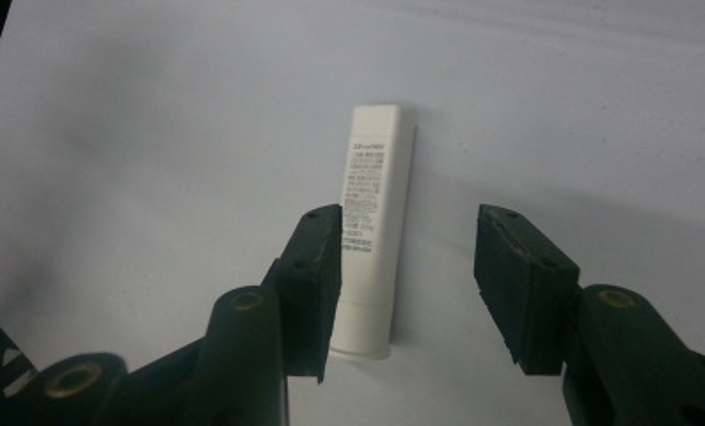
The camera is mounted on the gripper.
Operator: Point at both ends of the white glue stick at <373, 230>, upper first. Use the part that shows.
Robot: <381, 104> and <365, 359>
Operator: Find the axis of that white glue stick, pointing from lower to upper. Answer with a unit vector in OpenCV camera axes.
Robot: x=0.07, y=-0.99, z=0.12
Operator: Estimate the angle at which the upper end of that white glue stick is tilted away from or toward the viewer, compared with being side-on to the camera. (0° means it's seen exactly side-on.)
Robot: 5 deg away from the viewer
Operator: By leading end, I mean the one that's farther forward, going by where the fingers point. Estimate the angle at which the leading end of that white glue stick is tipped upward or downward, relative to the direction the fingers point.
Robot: 65 deg upward
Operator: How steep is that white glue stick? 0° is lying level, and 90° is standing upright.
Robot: 4 deg
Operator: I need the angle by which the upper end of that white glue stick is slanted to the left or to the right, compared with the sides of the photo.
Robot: 4 deg to the right
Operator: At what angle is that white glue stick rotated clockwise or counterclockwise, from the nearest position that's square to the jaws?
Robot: 4 deg clockwise
